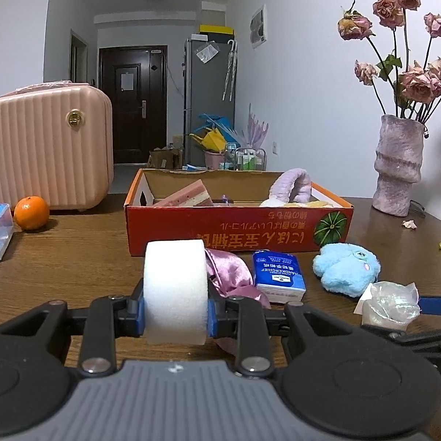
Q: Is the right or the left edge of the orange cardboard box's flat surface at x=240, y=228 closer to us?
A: the left edge
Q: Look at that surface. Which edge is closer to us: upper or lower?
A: the upper edge
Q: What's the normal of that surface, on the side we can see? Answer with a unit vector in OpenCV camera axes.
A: (0.18, 0.43, -0.88)
